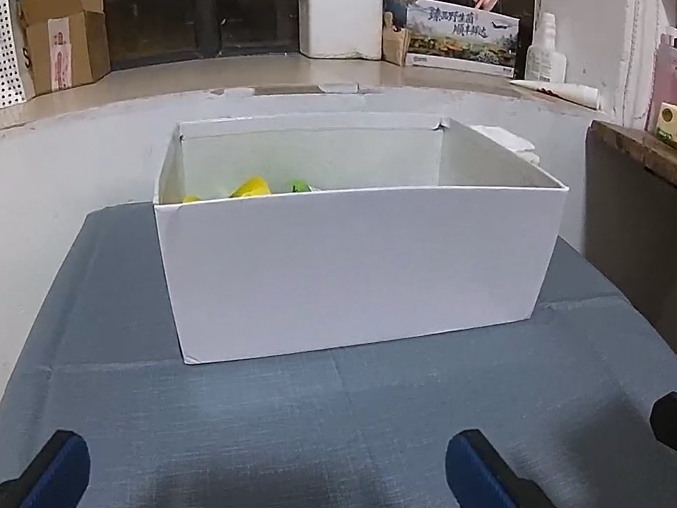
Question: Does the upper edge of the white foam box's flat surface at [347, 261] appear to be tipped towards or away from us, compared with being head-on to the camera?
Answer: Towards us

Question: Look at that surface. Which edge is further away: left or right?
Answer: The right edge

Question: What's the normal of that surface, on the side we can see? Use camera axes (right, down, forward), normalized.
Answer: [0.25, 0.52, -0.82]

